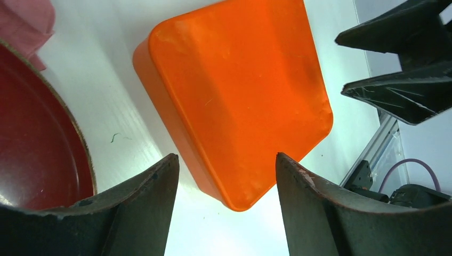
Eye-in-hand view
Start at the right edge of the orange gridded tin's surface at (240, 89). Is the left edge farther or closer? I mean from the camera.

closer

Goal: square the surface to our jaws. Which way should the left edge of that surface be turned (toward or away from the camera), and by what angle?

turn it away from the camera by 35°

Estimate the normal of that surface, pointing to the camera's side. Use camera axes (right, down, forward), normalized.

(0.57, 0.06, -0.82)

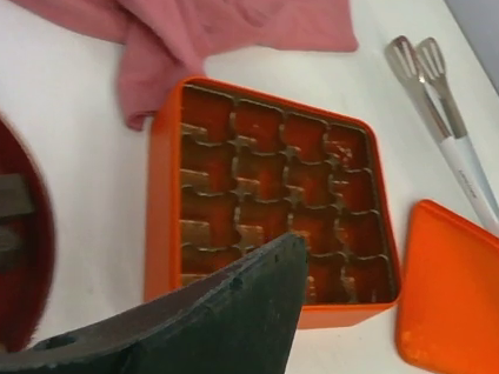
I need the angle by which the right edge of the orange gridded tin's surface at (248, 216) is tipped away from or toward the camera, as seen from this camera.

away from the camera by 24°

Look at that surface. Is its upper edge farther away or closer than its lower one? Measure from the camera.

farther away

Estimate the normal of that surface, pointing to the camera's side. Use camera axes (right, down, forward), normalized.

(0.38, -0.43, -0.82)

